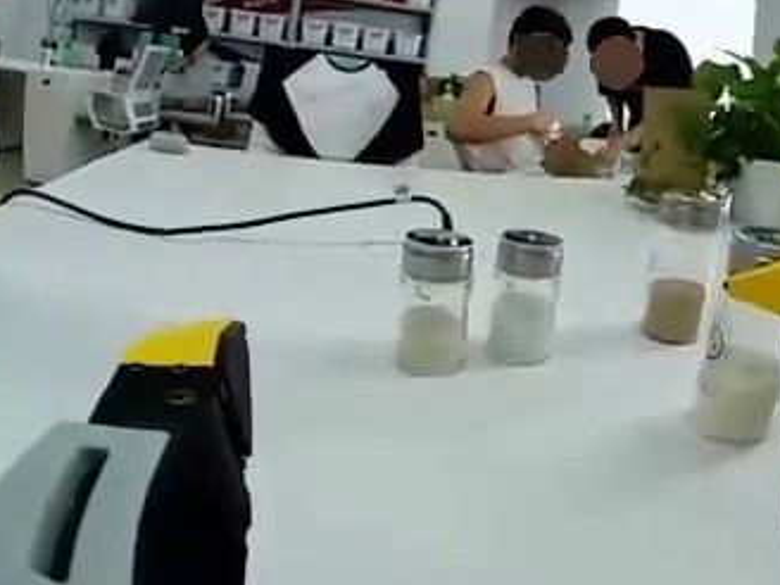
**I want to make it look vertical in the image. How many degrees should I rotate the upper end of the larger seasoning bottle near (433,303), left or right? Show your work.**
Ends: upper (439,230); lower (429,375)
Result: Turn it left by 4°.

